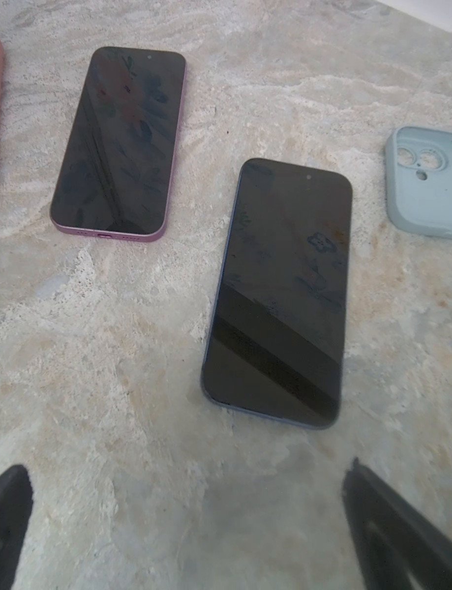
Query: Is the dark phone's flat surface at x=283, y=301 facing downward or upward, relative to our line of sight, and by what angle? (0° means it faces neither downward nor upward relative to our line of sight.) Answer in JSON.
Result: {"direction": "up", "degrees": 20}
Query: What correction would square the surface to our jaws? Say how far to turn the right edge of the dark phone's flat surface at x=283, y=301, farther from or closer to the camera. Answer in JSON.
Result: {"turn": "none", "degrees": 0}
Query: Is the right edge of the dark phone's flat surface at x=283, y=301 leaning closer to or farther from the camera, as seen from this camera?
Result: farther
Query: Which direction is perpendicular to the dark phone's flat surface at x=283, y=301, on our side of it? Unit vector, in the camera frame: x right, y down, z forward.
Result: [0.11, -0.35, -0.93]
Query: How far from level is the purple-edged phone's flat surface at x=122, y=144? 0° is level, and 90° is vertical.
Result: 1 degree
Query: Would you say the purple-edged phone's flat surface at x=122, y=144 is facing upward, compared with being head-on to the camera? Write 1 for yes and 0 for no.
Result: 1
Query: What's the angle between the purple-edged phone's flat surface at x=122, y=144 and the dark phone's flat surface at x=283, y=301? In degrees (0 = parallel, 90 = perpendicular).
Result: 0 degrees
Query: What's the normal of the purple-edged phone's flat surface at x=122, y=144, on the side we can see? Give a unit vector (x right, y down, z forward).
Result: [0.12, -0.35, -0.93]
